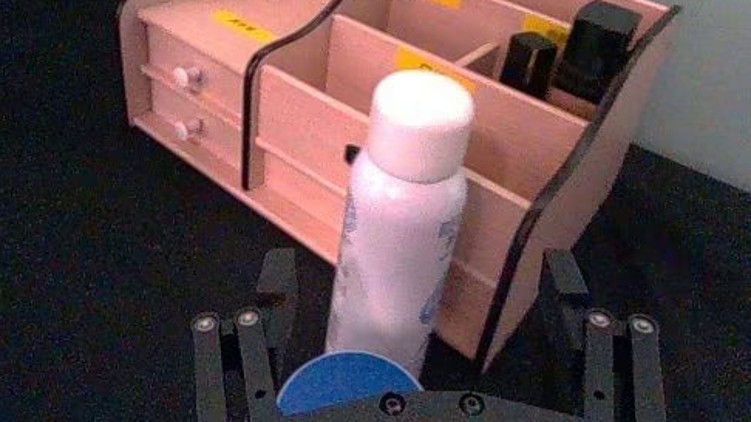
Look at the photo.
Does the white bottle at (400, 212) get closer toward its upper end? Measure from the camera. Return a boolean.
True

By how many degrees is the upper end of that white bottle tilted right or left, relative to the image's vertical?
Right by 9 degrees

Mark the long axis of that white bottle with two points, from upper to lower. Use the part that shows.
(424, 70) and (375, 368)

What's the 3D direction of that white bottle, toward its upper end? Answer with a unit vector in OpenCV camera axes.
x=0.11, y=-0.79, z=-0.60

